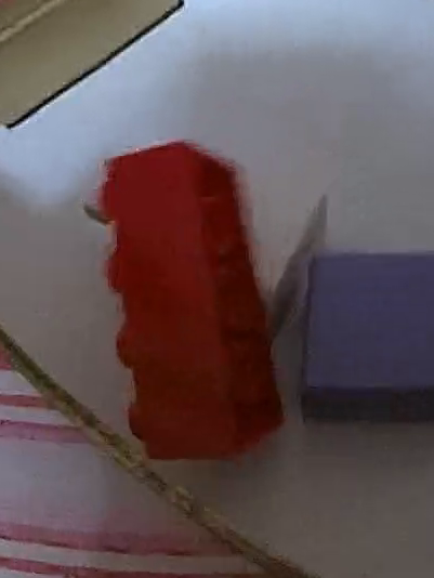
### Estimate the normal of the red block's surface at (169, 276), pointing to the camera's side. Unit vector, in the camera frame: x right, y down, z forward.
(-0.33, 0.05, -0.94)

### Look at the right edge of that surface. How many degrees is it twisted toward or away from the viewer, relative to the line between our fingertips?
17 degrees toward the viewer

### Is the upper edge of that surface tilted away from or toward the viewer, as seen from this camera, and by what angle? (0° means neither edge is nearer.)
2 degrees toward the viewer

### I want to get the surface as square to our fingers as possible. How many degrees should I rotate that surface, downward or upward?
Turn it 37 degrees downward

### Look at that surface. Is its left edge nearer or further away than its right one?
Further away

